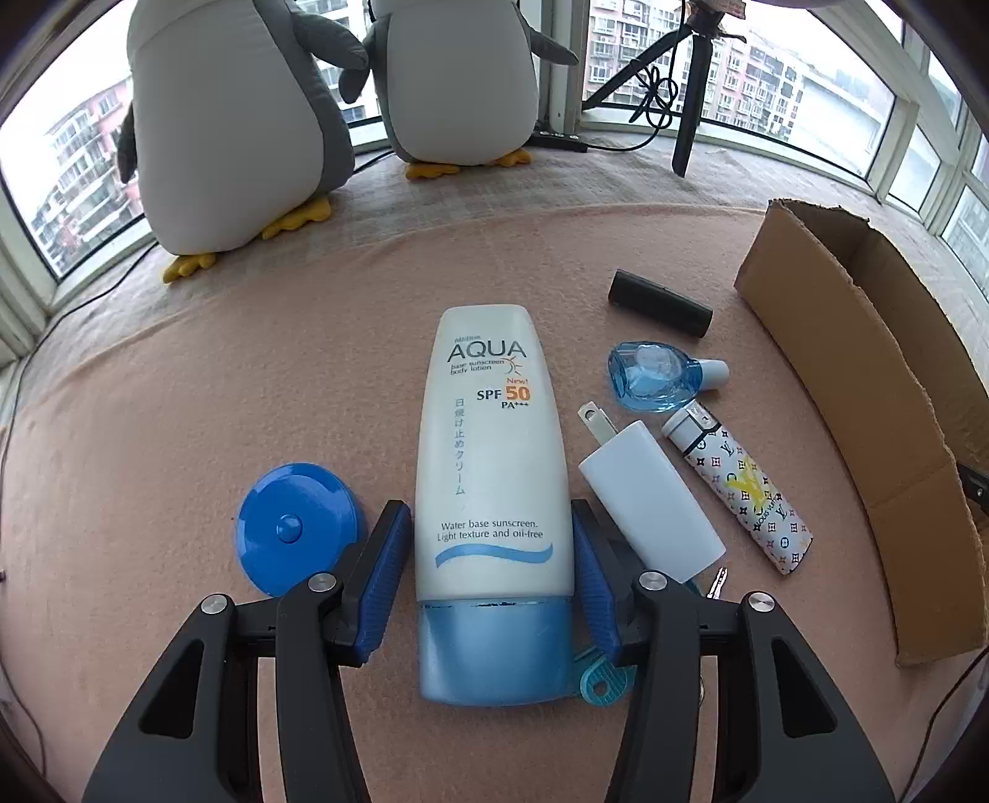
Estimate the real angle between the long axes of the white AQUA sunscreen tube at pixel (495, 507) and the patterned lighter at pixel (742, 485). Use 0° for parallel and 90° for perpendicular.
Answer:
34 deg
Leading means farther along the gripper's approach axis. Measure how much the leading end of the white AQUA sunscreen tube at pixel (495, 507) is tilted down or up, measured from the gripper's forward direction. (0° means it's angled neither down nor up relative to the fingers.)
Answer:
up by 43 deg
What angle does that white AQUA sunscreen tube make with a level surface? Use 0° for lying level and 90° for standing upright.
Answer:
2 deg
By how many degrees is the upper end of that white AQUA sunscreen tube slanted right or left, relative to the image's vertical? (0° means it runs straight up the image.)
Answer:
0 deg
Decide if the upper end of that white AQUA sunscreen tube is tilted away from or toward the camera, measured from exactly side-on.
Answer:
away from the camera
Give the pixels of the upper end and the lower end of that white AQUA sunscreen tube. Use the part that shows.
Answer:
(493, 305) and (496, 705)
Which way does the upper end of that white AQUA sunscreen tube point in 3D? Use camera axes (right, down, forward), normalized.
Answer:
[-0.01, -0.84, 0.55]
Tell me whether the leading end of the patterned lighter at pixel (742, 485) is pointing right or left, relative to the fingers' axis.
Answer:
left
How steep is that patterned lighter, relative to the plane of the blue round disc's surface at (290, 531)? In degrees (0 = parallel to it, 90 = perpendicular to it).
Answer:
0 deg
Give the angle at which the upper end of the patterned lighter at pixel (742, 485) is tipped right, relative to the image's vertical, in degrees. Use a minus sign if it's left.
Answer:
-39
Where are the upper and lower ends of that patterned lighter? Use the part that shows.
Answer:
(677, 410) and (800, 563)
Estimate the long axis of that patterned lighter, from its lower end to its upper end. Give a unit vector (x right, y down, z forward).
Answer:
[-0.57, -0.70, 0.43]
